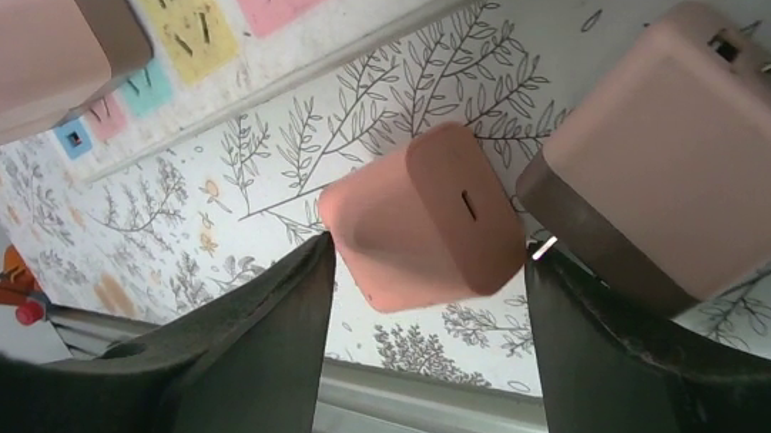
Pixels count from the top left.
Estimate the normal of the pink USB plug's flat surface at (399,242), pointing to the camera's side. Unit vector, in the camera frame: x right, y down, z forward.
[-0.60, 0.46, -0.66]
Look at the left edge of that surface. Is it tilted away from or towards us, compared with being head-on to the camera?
Away
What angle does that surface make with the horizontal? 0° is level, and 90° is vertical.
4°
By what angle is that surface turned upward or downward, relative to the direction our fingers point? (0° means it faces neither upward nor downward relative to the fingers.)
Up by 20°
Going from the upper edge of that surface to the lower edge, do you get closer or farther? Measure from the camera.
Farther
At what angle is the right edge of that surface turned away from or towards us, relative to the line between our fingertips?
Towards by 32°
